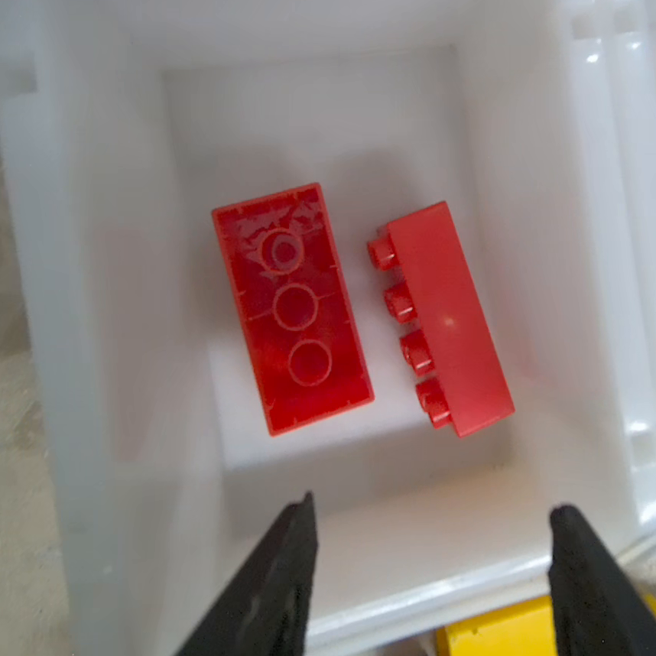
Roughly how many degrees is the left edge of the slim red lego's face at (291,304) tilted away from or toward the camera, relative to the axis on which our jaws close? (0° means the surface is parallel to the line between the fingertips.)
9 deg toward.
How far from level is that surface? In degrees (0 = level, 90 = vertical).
2 deg.
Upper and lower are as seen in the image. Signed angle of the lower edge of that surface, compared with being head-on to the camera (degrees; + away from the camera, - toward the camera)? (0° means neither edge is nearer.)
6
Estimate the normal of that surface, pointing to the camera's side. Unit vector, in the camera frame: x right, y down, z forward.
x=-0.04, y=0.15, z=-0.99
